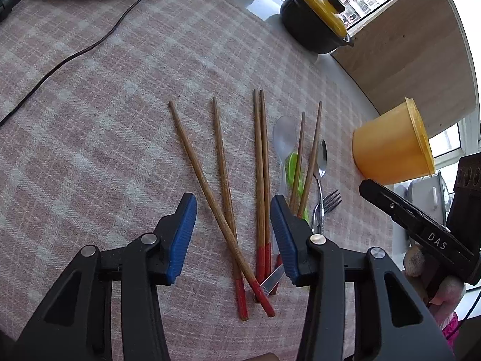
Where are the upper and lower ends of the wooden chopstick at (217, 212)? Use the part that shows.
(169, 101) and (272, 316)
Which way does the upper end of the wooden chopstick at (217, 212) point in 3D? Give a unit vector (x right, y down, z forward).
x=-0.43, y=-0.90, z=0.02
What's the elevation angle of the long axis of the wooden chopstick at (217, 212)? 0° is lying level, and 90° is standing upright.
5°
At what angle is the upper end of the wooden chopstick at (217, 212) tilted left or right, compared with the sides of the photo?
left by 26°
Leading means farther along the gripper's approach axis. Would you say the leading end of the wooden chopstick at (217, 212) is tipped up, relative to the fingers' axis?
yes
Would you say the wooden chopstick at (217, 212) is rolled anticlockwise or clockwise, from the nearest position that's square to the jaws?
anticlockwise
